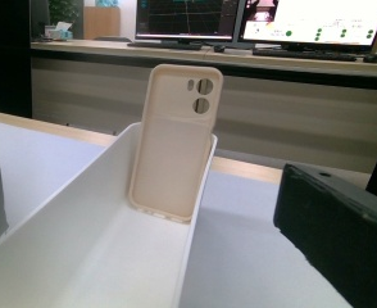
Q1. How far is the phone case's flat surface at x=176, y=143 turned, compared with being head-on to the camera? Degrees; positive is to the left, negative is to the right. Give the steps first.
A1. Normal (right, down, forward): [-0.09, 0.02, -1.00]
Result: 8

